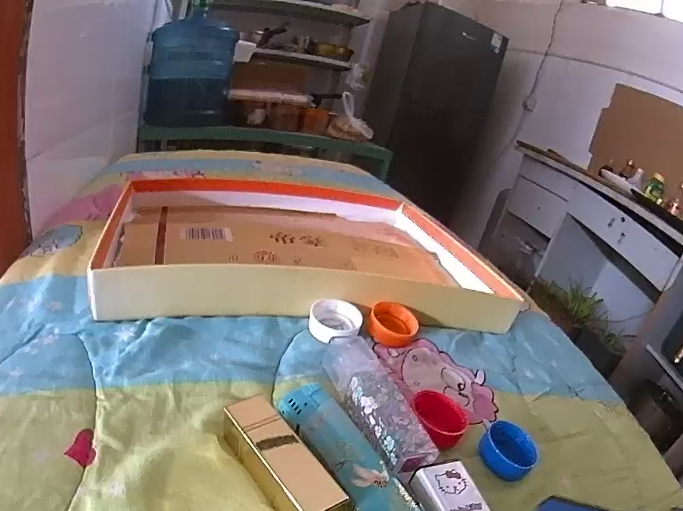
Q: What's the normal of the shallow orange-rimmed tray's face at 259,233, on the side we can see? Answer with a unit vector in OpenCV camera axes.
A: x=0.23, y=-0.92, z=-0.32
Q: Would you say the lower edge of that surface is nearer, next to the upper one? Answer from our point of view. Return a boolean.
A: True
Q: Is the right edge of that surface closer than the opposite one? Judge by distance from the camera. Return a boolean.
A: False
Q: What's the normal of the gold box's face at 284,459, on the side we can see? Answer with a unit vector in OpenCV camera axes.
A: x=0.19, y=-0.91, z=-0.38
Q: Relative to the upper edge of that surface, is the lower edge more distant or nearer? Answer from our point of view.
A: Nearer.
